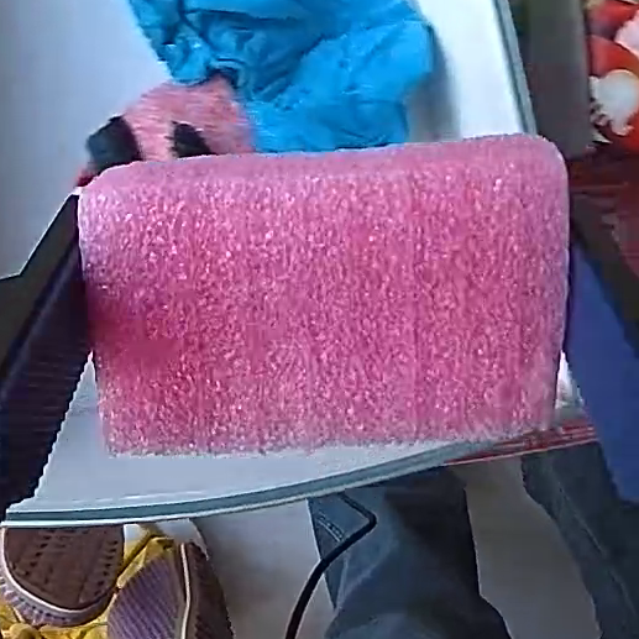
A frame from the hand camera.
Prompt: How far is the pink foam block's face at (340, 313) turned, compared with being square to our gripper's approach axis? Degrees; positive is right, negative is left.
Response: 1

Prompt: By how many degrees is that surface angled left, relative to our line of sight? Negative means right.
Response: -3

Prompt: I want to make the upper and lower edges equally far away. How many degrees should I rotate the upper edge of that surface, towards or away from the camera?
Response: turn it away from the camera by 16°

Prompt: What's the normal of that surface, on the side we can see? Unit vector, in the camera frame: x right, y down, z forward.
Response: (0.02, 0.28, -0.96)

